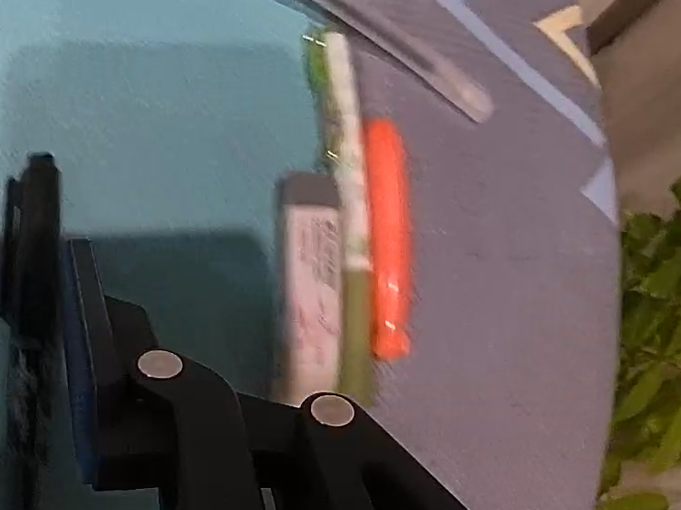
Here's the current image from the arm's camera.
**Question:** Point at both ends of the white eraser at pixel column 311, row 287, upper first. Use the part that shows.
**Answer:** column 304, row 171 and column 309, row 403

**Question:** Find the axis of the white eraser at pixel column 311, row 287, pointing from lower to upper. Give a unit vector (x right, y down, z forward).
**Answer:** [-0.08, -0.98, 0.19]

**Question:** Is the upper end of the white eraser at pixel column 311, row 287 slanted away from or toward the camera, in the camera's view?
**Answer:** away from the camera

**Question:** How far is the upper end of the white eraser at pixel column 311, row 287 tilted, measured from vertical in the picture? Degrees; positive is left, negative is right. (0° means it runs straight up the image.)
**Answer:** 1

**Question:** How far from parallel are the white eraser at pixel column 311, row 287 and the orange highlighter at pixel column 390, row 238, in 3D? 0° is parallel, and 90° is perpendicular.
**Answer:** 3°

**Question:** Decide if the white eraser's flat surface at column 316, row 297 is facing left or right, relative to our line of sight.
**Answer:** right

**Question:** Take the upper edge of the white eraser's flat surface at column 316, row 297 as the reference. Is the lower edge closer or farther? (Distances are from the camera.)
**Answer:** closer

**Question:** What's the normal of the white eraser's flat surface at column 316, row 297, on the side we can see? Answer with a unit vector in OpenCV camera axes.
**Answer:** [0.45, -0.20, -0.87]

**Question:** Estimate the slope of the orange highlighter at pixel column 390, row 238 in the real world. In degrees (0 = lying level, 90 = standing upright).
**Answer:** 1°

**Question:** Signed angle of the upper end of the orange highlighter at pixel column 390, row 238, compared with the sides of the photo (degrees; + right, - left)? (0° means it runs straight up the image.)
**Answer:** -2

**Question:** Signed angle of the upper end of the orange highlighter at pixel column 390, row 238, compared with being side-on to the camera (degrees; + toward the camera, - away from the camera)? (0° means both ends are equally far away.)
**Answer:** -12

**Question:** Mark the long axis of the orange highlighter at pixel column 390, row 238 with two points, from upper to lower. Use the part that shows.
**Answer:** column 381, row 116 and column 389, row 360

